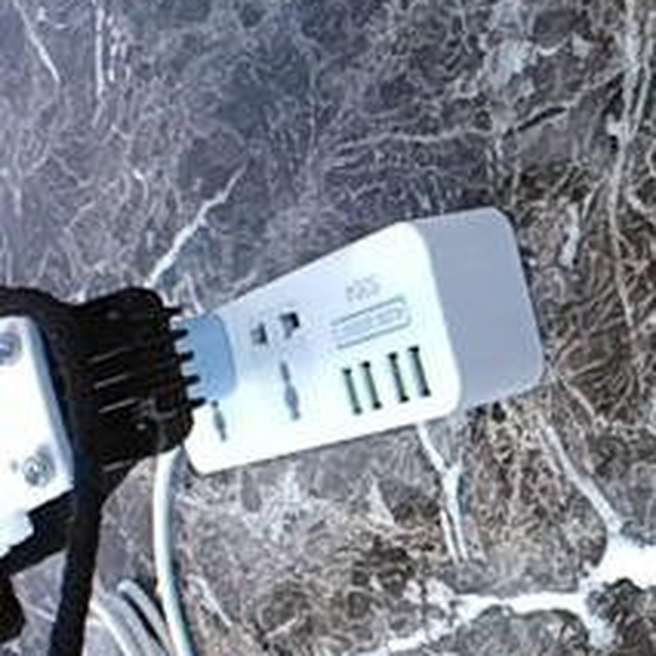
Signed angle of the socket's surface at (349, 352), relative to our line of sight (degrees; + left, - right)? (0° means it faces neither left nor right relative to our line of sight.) 54
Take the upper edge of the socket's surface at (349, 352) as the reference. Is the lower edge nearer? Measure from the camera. no
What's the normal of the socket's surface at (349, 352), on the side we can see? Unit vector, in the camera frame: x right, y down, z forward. [-0.81, 0.18, -0.56]
